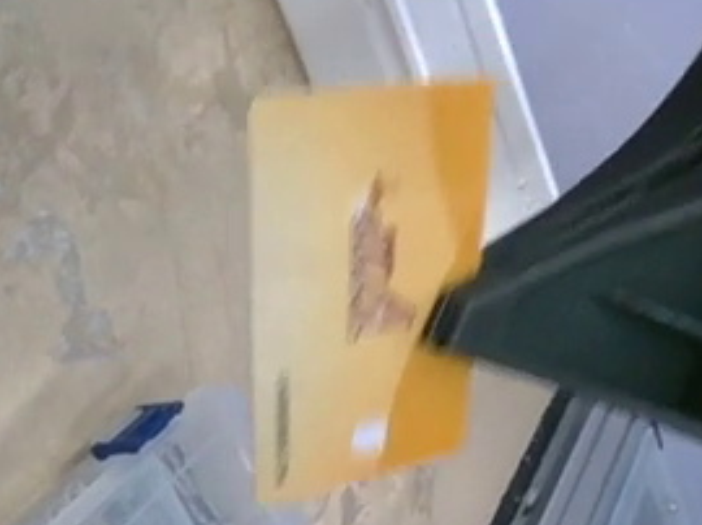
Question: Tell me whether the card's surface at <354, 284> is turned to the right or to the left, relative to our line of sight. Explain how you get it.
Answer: Normal (right, down, forward): [0.53, 0.30, -0.79]
Result: Right.

